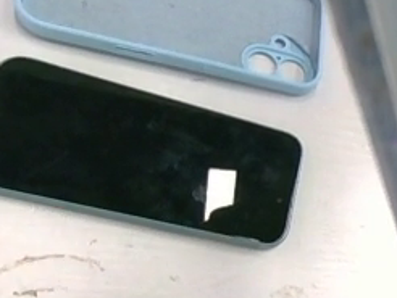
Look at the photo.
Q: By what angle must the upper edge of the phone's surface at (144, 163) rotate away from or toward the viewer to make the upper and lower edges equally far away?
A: Turn it toward the viewer by 19 degrees
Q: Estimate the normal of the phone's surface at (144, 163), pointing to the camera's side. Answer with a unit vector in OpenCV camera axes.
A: x=0.10, y=-0.35, z=-0.93
